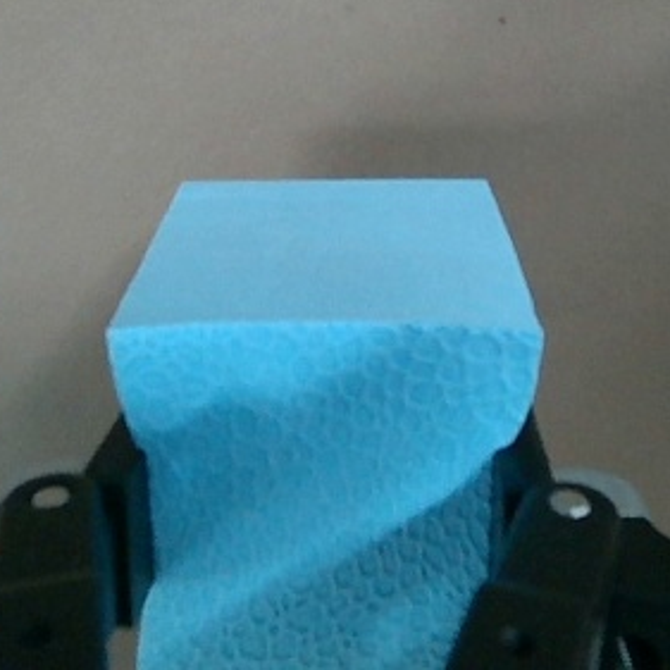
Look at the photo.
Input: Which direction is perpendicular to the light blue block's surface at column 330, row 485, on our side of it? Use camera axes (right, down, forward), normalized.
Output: [-0.05, 0.43, -0.90]
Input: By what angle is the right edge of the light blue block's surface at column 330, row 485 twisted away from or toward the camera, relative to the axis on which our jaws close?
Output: Away by 1°
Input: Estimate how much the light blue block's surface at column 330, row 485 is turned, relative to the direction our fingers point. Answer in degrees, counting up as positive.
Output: -7
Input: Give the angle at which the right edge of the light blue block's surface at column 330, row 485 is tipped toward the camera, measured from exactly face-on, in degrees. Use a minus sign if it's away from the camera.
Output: 3
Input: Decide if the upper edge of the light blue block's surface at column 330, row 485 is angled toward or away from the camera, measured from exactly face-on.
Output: Toward
